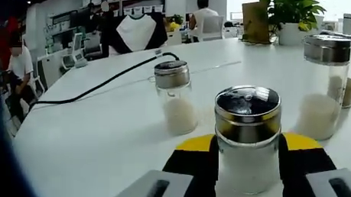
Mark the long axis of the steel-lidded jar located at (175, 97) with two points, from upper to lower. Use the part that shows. (167, 61) and (186, 133)
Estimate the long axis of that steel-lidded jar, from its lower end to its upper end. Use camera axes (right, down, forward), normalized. x=-0.22, y=-0.89, z=-0.39
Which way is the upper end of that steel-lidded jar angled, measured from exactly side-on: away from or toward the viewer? toward the viewer
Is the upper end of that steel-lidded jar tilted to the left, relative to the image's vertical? yep
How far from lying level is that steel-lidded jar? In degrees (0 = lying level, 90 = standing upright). 86°
